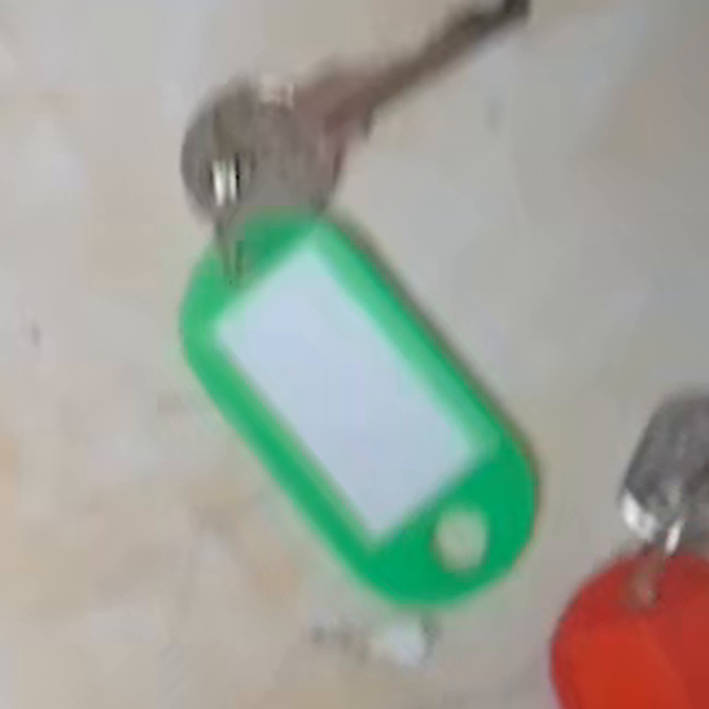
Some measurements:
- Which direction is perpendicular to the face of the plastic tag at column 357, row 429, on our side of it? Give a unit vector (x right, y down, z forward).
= (0.04, -0.32, -0.95)
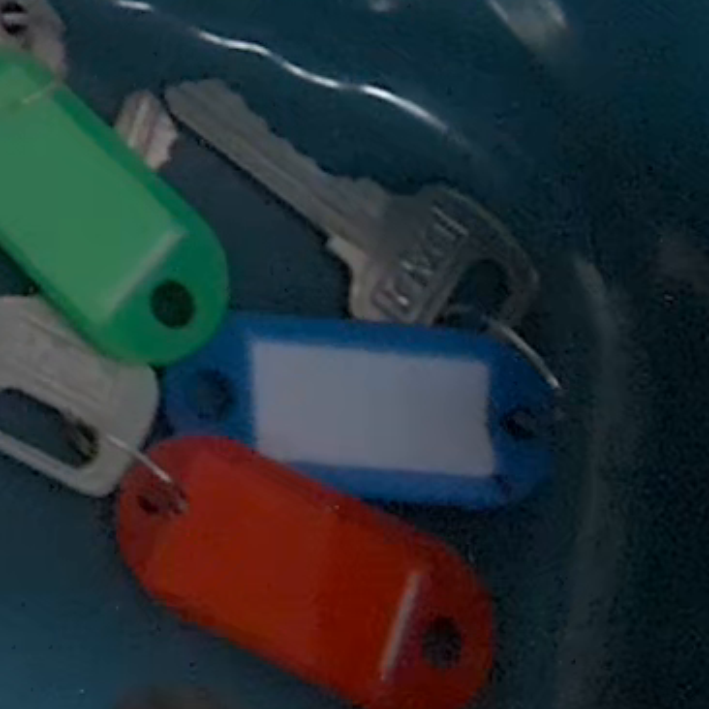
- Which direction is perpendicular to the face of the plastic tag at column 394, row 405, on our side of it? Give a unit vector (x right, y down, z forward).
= (0.42, -0.08, -0.90)
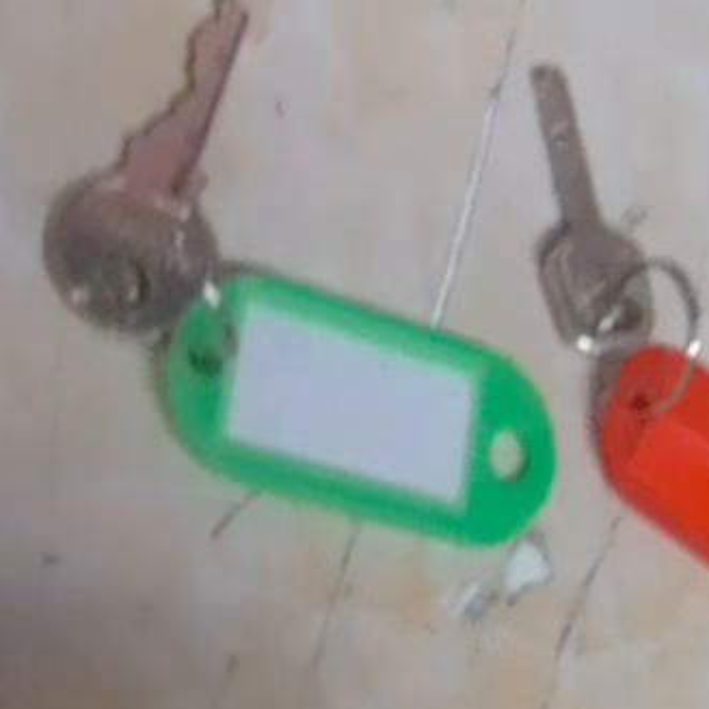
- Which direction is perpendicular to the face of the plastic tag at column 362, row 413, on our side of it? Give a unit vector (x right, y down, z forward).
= (0.43, -0.22, -0.88)
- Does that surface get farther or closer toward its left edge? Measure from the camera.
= closer
